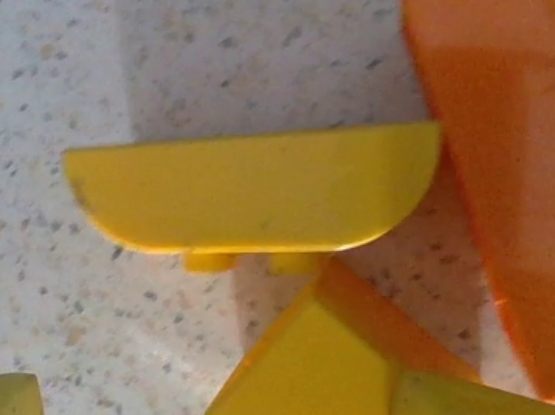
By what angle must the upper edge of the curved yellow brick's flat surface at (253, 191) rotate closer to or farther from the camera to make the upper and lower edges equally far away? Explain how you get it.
Normal (right, down, forward): (-0.20, 0.10, -0.97)
Result: Turn it farther from the camera by 4°.
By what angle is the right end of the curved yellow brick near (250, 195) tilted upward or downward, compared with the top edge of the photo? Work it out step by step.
Ends: right (443, 183); left (64, 206)
Result: Upward by 3°.
